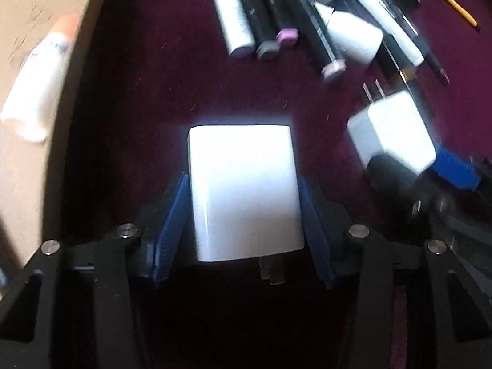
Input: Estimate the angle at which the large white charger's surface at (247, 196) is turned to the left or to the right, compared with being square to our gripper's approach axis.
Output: Right by 13°.
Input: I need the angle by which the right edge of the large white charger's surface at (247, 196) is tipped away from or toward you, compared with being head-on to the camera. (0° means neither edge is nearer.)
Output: Away by 12°.
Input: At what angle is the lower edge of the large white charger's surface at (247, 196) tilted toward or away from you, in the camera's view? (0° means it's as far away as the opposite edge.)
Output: Toward by 3°.
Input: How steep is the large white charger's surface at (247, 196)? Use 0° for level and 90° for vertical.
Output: 1°.
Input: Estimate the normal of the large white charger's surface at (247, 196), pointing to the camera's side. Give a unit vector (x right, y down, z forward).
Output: [0.21, -0.09, -0.97]
